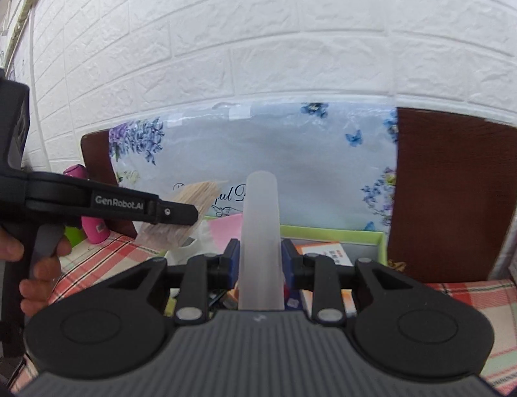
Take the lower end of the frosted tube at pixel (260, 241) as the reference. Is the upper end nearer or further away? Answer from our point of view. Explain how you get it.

Ends: upper (261, 171); lower (259, 310)
Axis, lower to upper (right, down, forward): [0.01, -0.69, 0.72]
Result: further away

